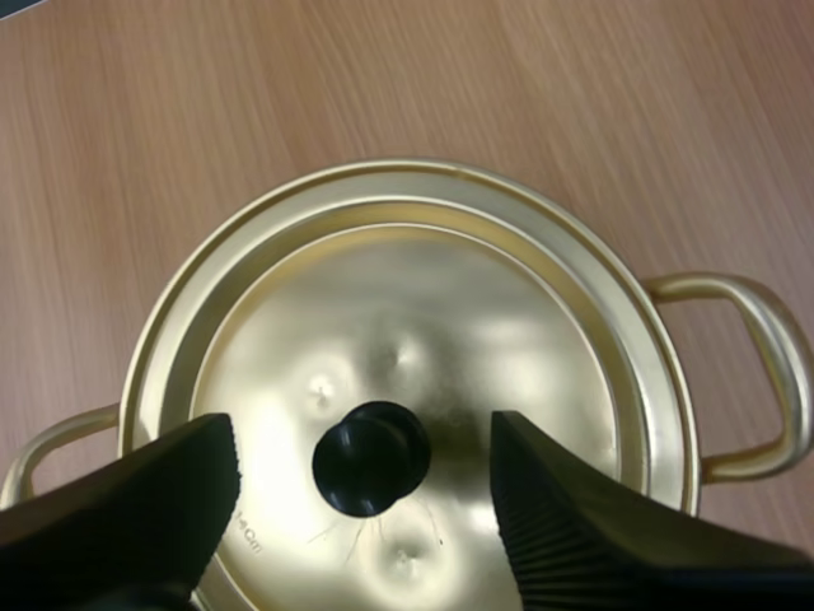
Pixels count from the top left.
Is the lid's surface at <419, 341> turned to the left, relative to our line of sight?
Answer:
Yes
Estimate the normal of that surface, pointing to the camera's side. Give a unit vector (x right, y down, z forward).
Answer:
[-0.20, -0.10, -0.97]
